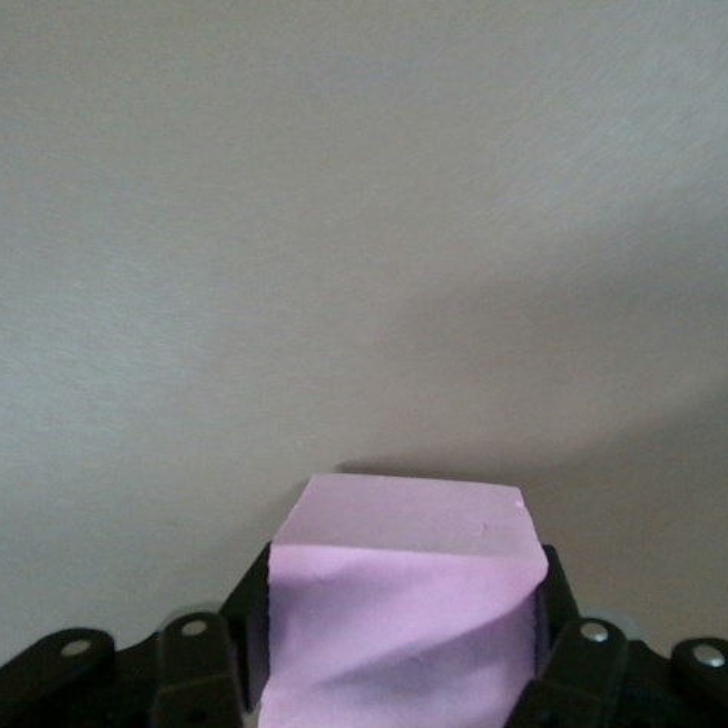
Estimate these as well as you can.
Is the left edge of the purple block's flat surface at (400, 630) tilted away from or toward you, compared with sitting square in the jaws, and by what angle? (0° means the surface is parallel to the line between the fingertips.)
2 degrees toward me
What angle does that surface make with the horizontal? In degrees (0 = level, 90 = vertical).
2 degrees
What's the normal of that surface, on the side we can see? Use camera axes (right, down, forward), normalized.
[-0.11, 0.05, -0.99]
